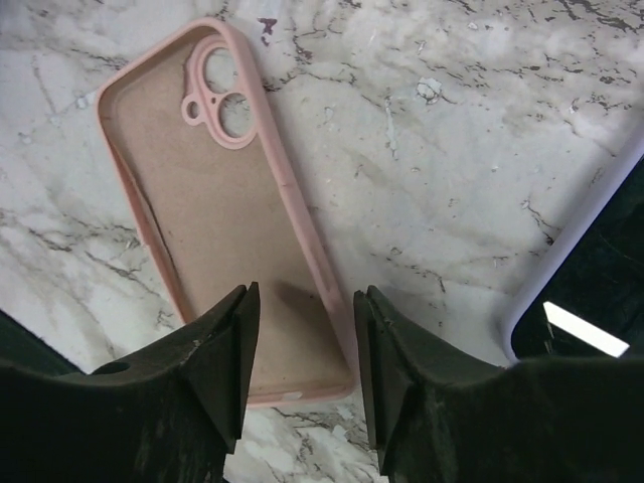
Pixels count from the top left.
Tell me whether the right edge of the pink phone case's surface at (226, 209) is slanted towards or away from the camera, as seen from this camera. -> towards
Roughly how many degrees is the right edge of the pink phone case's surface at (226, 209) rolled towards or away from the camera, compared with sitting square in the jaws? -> towards by 20 deg
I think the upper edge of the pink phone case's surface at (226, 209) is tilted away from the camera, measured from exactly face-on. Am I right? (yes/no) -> no
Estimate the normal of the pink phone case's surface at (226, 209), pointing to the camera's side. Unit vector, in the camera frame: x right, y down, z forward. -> (-0.36, 0.24, -0.90)
